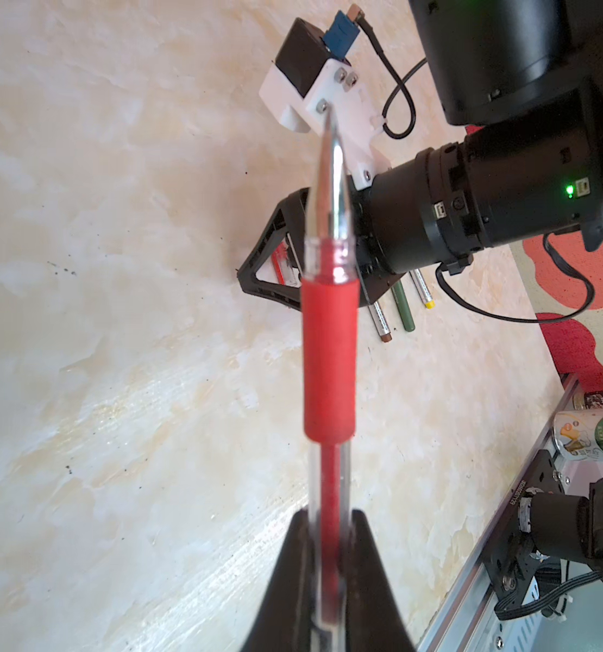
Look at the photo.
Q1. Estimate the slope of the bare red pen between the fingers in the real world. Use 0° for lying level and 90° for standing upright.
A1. 24 degrees

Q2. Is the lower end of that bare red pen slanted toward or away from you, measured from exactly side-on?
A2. away

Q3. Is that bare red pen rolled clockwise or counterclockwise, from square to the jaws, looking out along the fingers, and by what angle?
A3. CCW by 1 degree

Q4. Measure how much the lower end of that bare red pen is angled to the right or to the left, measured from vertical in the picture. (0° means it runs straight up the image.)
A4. 0 degrees

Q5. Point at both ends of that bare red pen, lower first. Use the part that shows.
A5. (331,649) and (327,106)

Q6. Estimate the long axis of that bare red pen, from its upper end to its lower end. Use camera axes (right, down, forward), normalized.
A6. x=0.03, y=0.96, z=0.27

